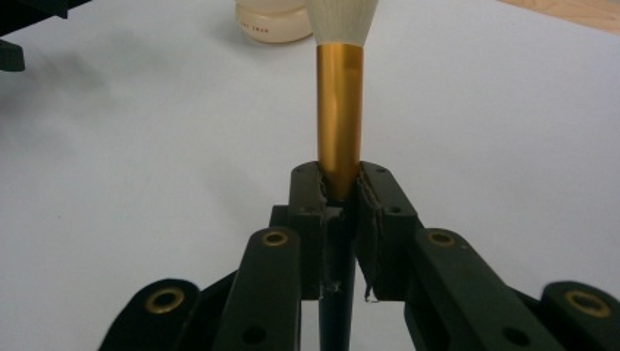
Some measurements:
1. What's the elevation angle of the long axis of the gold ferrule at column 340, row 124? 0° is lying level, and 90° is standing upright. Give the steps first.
Ends: lower column 340, row 199; upper column 340, row 44
Axis, upper to lower (right, down, forward): [0.02, 0.96, 0.27]
Up: [-0.11, -0.57, -0.81]
Result: 50°
